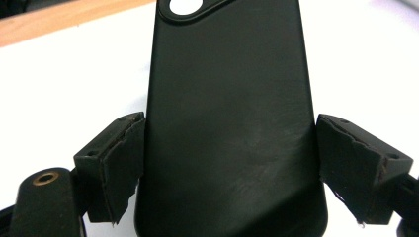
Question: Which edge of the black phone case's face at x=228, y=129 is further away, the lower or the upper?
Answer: the upper edge

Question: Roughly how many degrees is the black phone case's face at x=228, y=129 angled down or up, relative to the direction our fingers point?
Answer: 31° up

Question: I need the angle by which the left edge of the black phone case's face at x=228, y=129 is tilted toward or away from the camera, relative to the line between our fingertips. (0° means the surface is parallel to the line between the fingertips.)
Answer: 1° away from the camera

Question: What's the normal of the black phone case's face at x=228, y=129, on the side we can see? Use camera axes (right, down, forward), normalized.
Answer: x=-0.02, y=-0.23, z=-0.97

